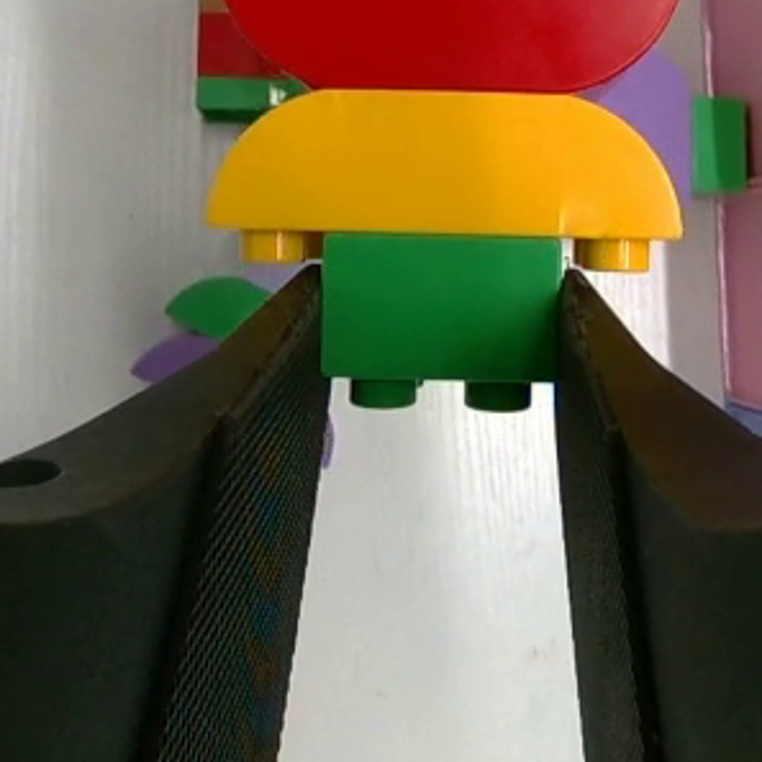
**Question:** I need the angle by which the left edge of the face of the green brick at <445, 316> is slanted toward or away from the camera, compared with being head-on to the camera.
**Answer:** 2 deg away

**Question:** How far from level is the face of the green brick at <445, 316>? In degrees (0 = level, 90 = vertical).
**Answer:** 12 deg

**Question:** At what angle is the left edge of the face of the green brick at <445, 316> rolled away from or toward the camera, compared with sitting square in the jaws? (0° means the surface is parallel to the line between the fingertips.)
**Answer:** 0 deg

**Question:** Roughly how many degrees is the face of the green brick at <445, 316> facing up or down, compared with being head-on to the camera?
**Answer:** 7 deg down

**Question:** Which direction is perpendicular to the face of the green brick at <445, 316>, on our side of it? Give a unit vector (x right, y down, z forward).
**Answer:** x=-0.10, y=0.18, z=-0.98

